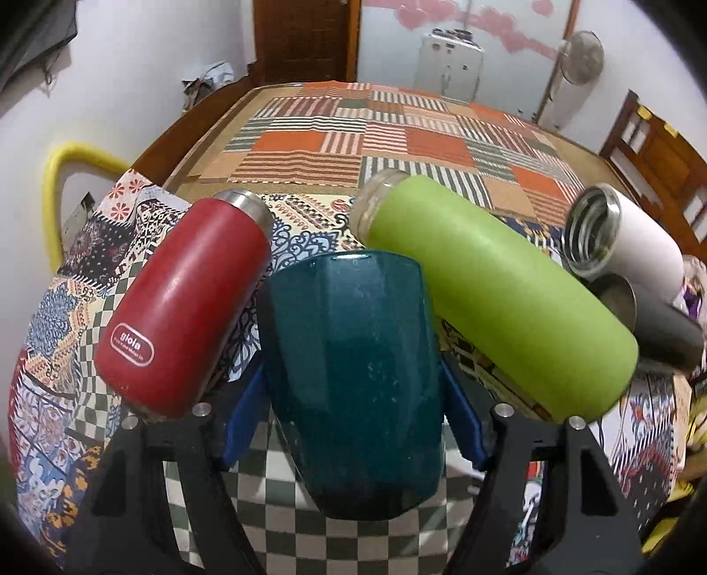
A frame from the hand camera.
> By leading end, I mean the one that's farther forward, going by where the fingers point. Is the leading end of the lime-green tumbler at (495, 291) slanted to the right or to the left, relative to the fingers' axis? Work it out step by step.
Ends: upper (368, 180); lower (600, 418)
Axis, lower to upper (right, down, forward): [-0.63, -0.69, 0.35]
Fingers: [-0.01, -0.27, 0.96]
Result: to the left
